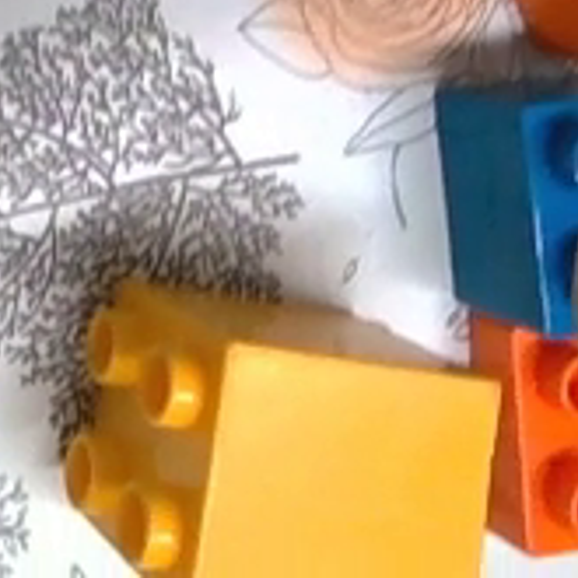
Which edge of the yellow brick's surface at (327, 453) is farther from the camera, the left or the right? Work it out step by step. Normal (right, down, forward): [0.48, 0.26, -0.84]
Result: Right
